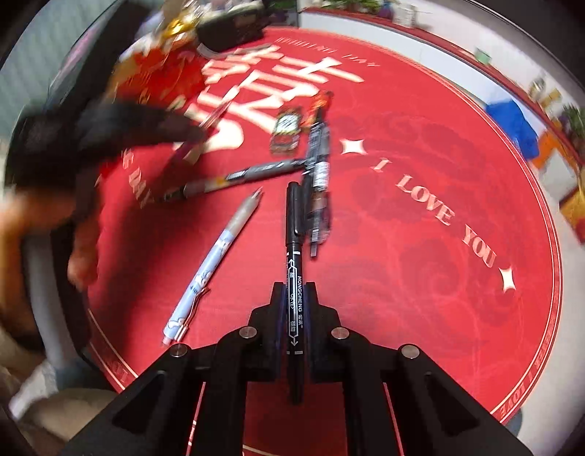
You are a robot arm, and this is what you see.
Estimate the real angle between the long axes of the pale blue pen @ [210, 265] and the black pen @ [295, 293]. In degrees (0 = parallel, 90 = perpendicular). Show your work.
Ends: upper [260, 187]; lower [165, 346]
Axis, lower to upper (right, down, forward): x=0.45, y=-0.81, z=0.37
Other ends: upper [293, 181]; lower [296, 403]
Other axis, lower to upper: x=-0.01, y=-0.88, z=0.48
Result: 28 degrees.
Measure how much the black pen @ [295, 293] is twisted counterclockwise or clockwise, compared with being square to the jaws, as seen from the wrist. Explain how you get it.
Ends: upper [293, 181]; lower [296, 403]
Axis, lower to upper (right, down, forward): x=-0.01, y=-0.88, z=0.48
Fingers: x=0.01, y=-0.24, z=0.97
Result: Counterclockwise by 1 degree.
